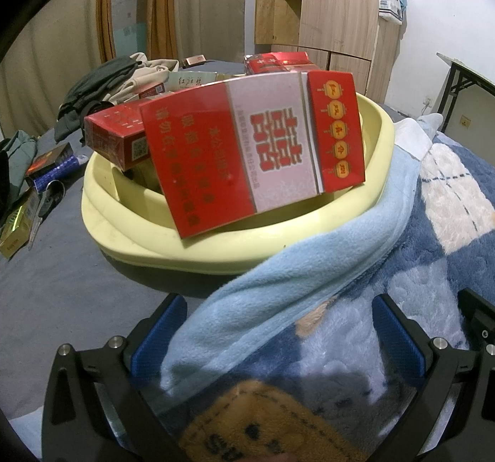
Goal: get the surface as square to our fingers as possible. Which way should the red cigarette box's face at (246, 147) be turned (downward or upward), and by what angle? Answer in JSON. {"turn": "up", "degrees": 7}
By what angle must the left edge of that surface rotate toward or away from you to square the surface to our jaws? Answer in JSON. {"turn": "away", "degrees": 21}
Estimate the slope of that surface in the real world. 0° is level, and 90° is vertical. 61°
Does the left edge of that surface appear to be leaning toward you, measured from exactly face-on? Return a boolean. true
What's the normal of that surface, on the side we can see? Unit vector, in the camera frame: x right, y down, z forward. (0.25, 0.35, -0.90)
